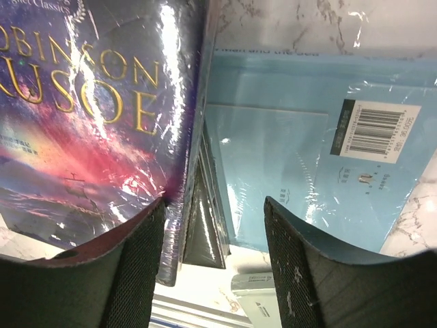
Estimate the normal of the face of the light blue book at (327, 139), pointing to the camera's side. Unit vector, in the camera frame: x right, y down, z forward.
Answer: x=-0.26, y=0.59, z=-0.77
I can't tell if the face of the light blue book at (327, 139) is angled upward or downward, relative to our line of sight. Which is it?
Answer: downward
